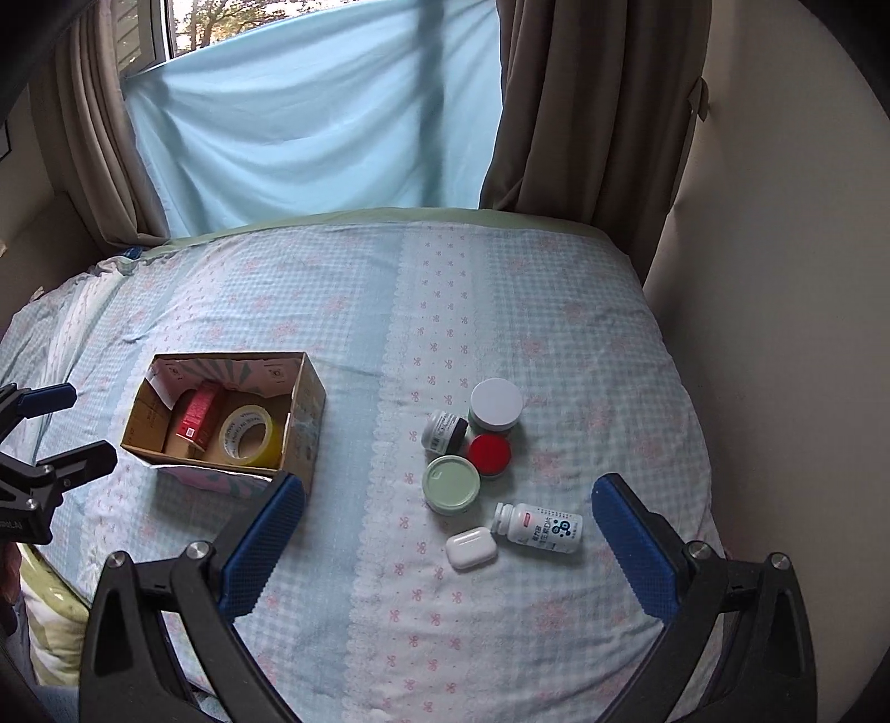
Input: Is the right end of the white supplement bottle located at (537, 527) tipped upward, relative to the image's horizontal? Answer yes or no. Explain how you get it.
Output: Ends: right (581, 538); left (493, 516)
Result: no
